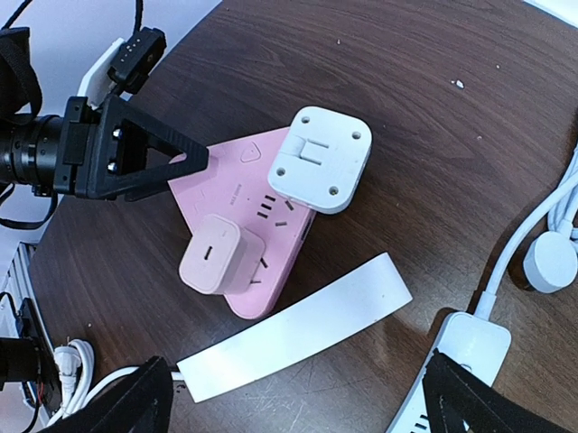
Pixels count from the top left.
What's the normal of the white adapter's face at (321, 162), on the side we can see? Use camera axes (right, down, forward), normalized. x=-0.22, y=-0.23, z=-0.95
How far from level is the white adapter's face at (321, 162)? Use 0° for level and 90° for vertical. 8 degrees
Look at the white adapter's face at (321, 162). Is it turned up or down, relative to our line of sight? Up
